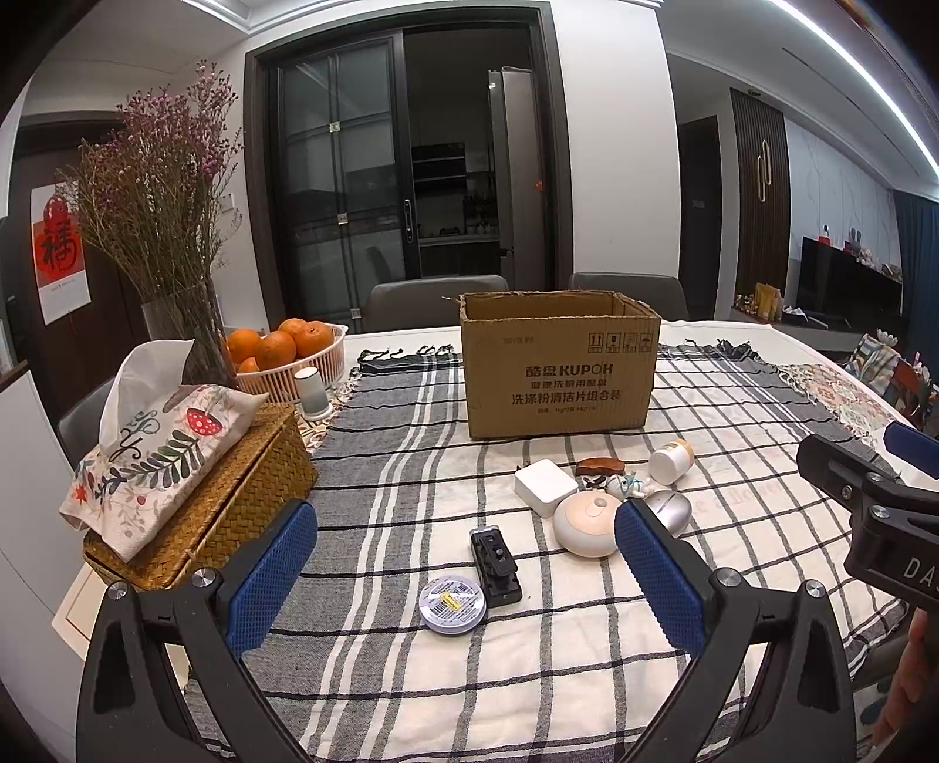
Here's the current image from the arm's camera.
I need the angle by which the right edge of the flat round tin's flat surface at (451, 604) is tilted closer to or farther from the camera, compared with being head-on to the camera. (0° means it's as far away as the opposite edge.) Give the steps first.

Normal (right, down, forward): [-0.06, -0.89, -0.44]
Result: 6 deg closer to the camera

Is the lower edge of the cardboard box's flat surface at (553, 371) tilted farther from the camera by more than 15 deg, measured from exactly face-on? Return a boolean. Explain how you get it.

Normal (right, down, forward): [0.00, 0.44, -0.90]
Result: true

